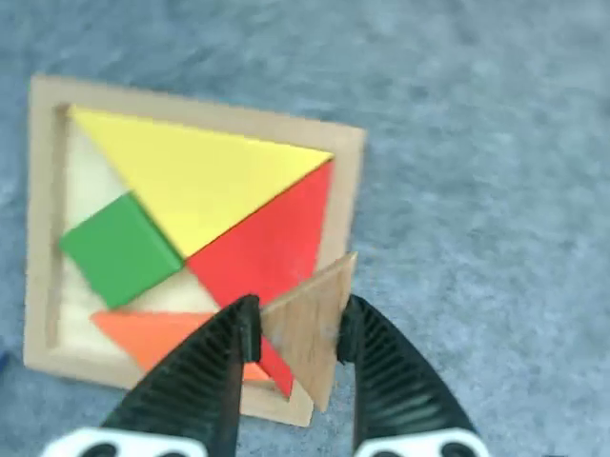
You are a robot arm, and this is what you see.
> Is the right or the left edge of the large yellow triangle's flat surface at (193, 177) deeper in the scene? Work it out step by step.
Normal (right, down, forward): (-0.09, 0.18, -0.98)
Result: left
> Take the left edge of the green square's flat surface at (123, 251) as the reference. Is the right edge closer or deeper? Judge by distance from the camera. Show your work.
Normal (right, down, forward): (-0.10, 0.18, -0.98)
Result: closer
